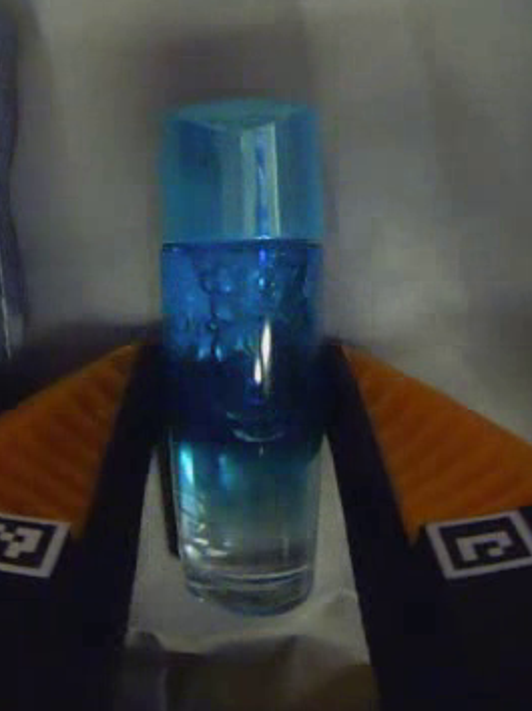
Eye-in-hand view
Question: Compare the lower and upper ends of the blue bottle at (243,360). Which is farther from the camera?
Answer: Lower

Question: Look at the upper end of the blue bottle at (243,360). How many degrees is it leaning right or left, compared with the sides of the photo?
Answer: 0 degrees

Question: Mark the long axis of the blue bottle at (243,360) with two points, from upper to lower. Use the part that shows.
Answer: (241,99) and (245,614)

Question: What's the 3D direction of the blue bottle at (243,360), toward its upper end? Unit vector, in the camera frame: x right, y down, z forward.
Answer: x=0.00, y=-0.96, z=-0.28

